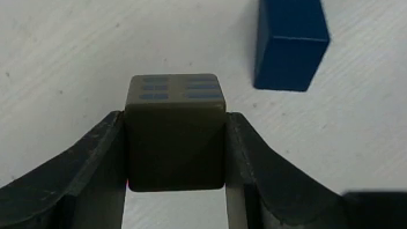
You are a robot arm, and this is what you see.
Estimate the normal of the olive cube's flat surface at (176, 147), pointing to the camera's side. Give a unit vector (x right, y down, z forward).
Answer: [0.06, 0.37, -0.93]
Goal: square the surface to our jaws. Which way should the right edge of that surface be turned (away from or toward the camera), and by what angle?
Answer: Turn it toward the camera by 2°.
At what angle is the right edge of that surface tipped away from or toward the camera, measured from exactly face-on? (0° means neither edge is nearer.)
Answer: Away by 1°.
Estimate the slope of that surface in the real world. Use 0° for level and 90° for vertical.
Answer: 9°.
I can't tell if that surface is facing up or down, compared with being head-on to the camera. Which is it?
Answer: Down.
